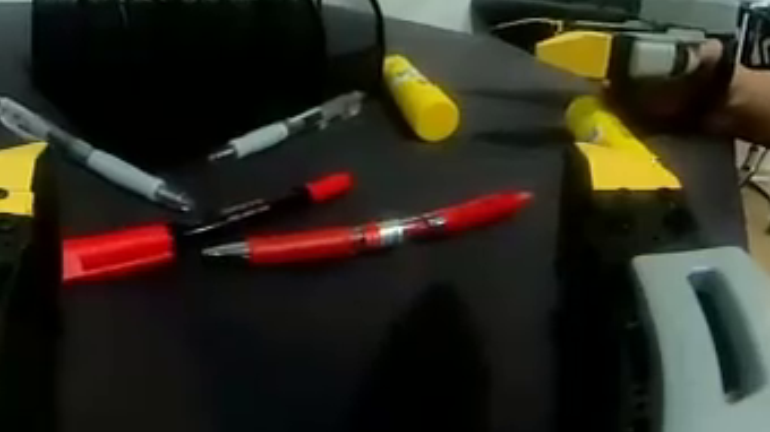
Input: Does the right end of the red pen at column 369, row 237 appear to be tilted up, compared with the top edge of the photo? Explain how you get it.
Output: Ends: right column 531, row 196; left column 202, row 254
Result: yes
